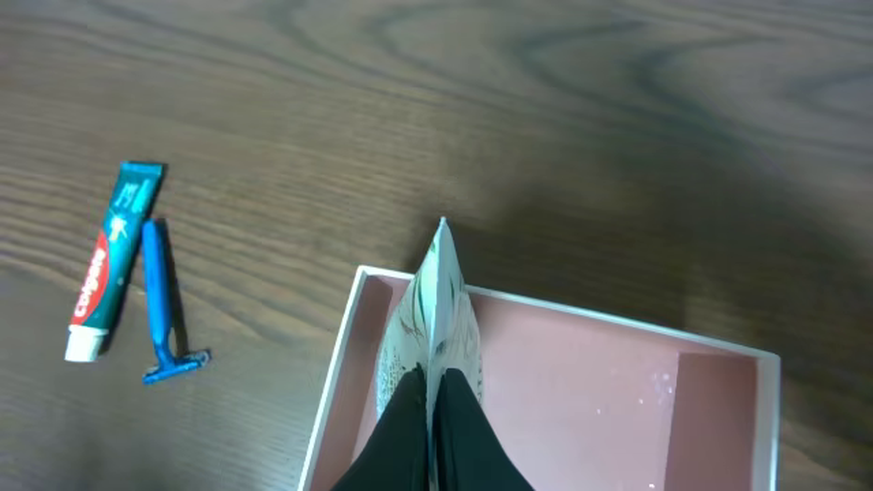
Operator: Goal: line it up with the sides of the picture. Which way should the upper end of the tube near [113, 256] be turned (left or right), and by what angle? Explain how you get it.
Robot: Ends: upper [142, 158]; lower [81, 362]
Result: turn it 17 degrees left
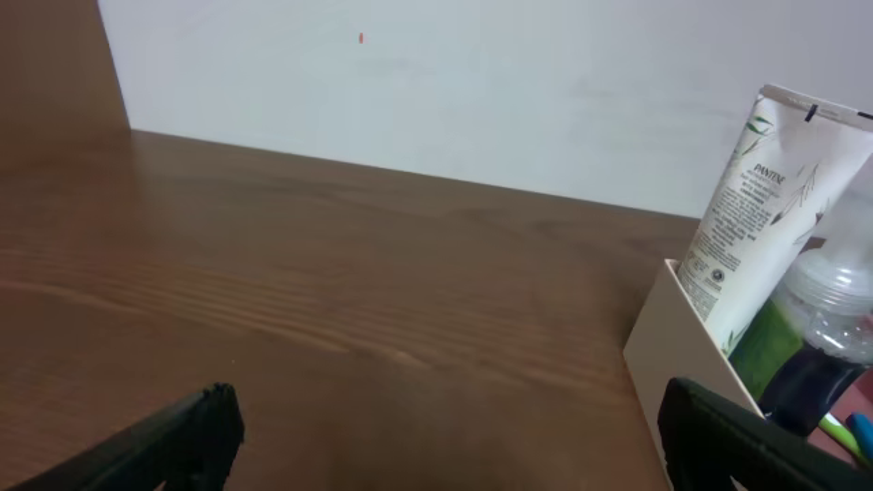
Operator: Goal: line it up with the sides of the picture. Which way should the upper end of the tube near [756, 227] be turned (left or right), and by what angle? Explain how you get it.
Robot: Ends: upper [827, 94]; lower [695, 340]
Result: turn it 28 degrees left
